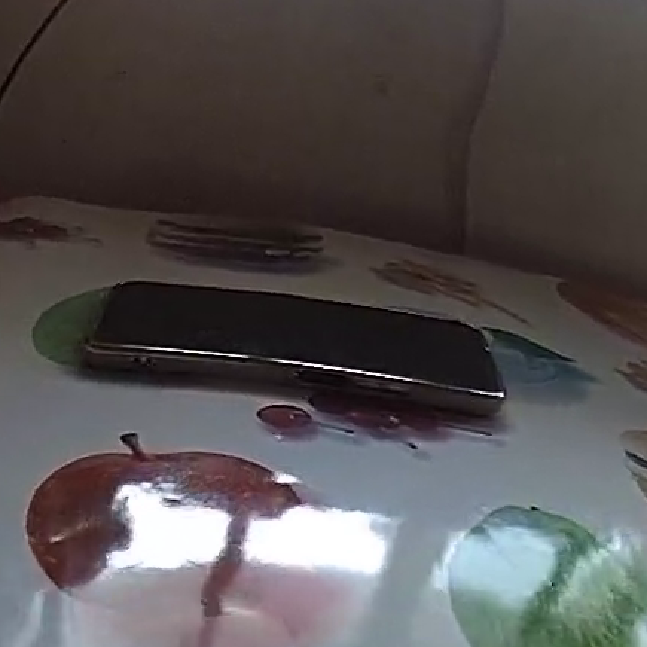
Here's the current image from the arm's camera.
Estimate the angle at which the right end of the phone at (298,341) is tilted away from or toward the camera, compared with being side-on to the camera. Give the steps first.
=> Ends: right (507,376); left (87,321)
Axis, left to right (right, down, forward): x=0.99, y=0.15, z=0.06
Result: 2° away.
